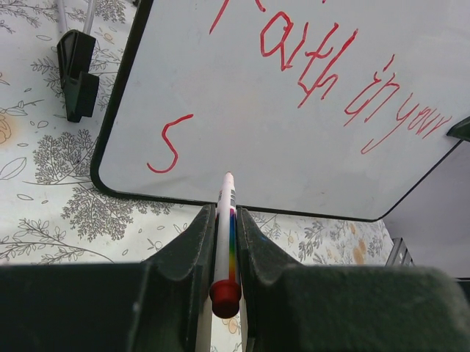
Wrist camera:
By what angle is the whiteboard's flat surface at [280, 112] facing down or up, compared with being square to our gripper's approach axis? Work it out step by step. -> Normal (right, down, forward): (0.37, 0.64, -0.67)
Fingers: (-0.01, -0.76, 0.65)
Result: up by 6°
